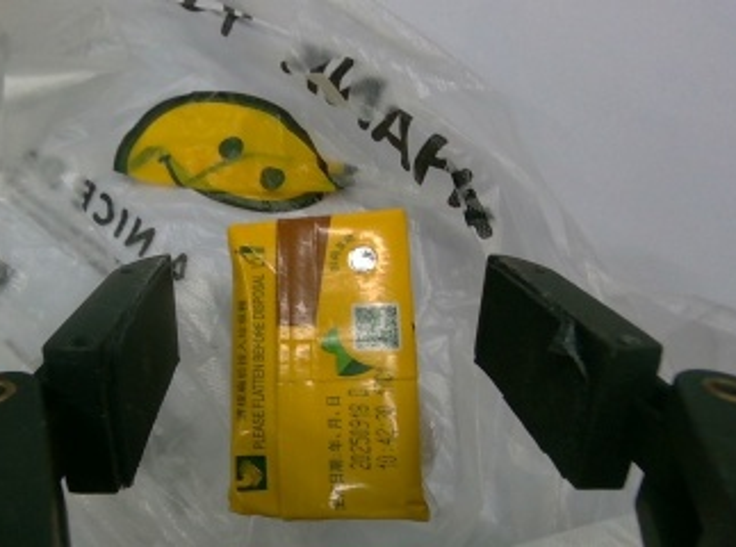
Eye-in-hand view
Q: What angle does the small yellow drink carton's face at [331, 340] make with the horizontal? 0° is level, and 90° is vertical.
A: 3 degrees.
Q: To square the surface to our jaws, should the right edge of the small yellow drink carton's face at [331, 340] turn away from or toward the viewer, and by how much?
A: Turn it 6 degrees away from the viewer.
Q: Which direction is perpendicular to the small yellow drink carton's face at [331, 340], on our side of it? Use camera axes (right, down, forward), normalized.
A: x=0.03, y=-0.17, z=-0.98
